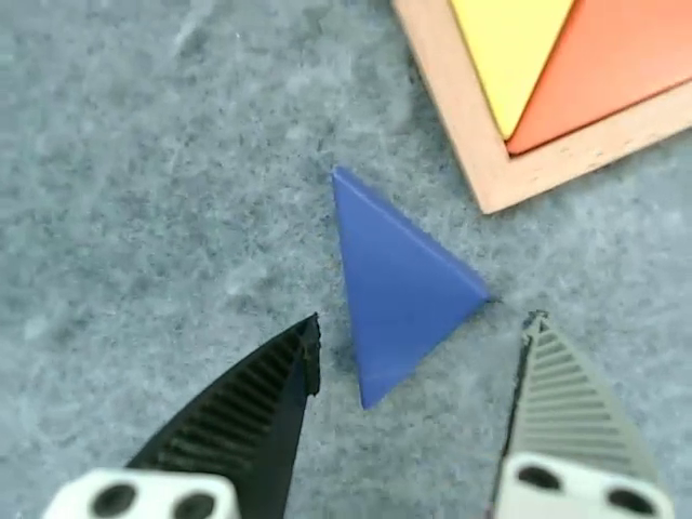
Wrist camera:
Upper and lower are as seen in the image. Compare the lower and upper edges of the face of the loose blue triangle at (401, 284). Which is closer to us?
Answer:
Upper.
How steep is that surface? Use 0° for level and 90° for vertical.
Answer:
6°.
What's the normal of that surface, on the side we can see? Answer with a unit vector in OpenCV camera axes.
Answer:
[-0.02, 0.26, -0.96]
